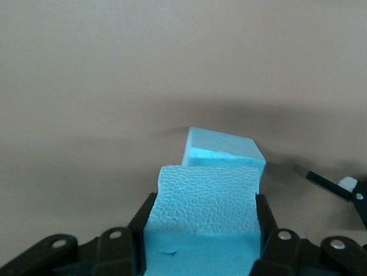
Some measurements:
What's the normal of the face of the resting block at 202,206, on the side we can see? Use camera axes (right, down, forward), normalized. x=0.03, y=-0.89, z=-0.45
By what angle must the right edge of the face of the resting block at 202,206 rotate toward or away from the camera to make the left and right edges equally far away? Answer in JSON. {"turn": "toward", "degrees": 4}
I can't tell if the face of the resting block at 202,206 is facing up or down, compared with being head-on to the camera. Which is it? Up
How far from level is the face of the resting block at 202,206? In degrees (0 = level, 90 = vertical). 81 degrees
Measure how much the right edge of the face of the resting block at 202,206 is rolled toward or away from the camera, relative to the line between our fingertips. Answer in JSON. {"direction": "away", "degrees": 6}
